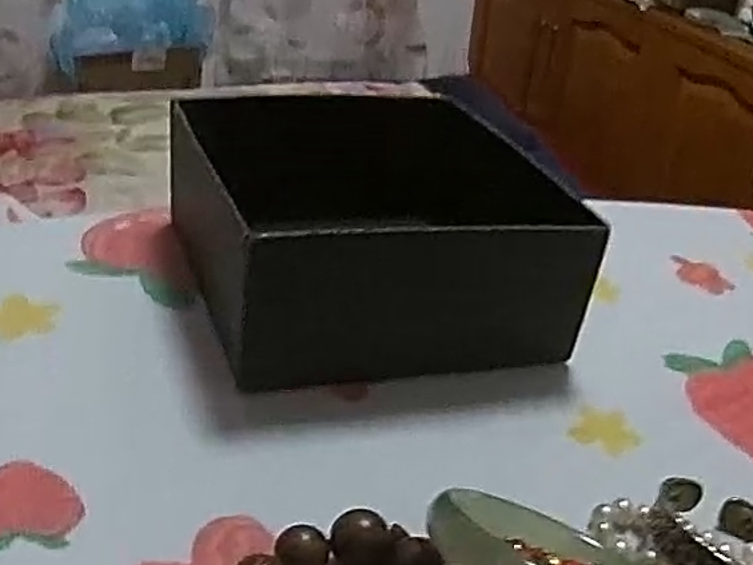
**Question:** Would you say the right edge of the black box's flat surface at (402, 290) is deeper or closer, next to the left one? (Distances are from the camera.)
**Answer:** deeper

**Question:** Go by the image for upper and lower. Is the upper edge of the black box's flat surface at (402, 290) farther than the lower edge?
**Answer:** no

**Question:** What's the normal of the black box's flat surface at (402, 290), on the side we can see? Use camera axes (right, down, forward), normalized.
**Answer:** x=0.35, y=0.53, z=-0.77

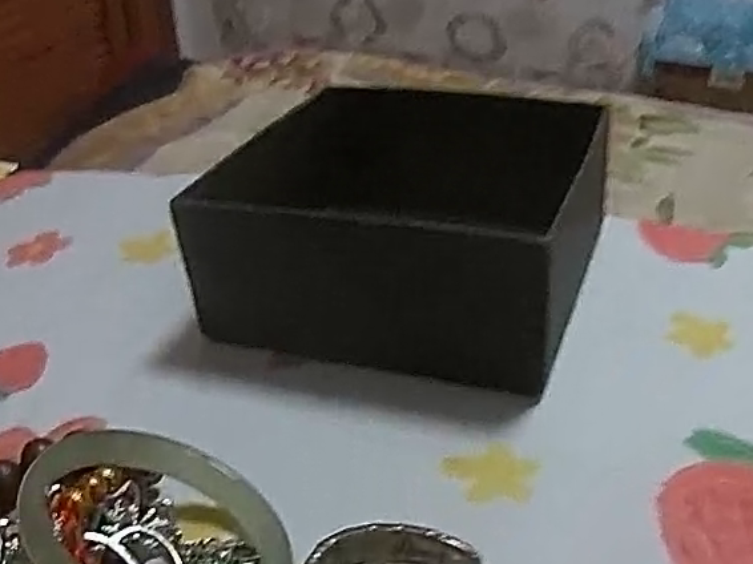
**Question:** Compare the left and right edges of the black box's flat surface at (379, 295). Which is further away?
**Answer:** the left edge

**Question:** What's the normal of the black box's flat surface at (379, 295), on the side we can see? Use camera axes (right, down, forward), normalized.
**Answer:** x=-0.37, y=0.51, z=-0.78

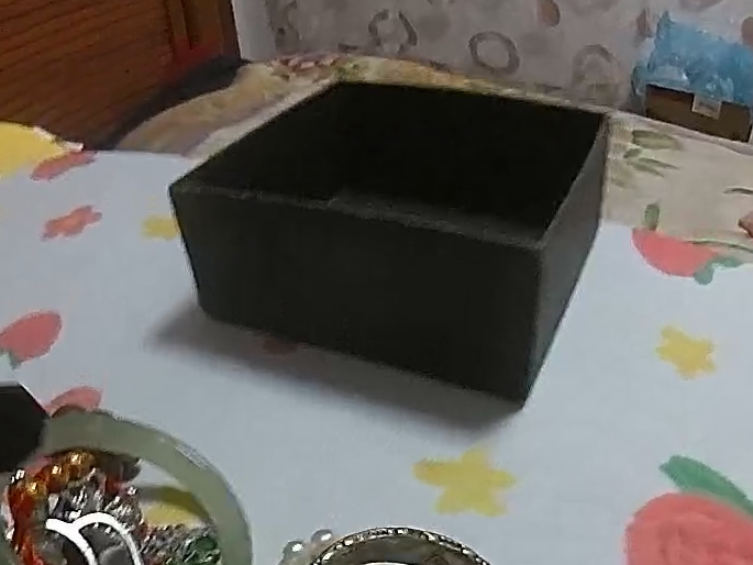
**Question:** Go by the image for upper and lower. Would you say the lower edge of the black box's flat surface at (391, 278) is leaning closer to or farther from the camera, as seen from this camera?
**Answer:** farther from the camera

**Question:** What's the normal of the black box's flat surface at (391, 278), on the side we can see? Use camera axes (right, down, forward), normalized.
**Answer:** x=-0.43, y=0.52, z=-0.73

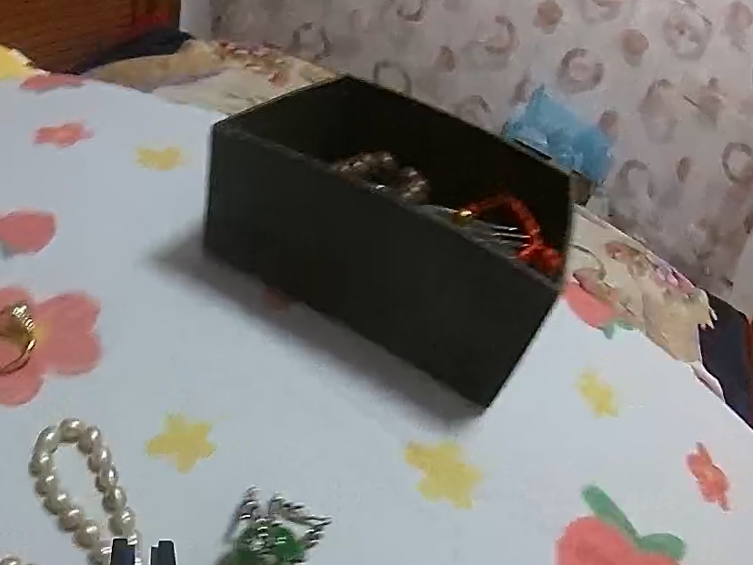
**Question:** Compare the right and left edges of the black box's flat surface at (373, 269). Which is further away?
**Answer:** the left edge

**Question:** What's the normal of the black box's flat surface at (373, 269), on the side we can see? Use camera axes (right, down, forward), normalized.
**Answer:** x=-0.37, y=0.45, z=-0.81

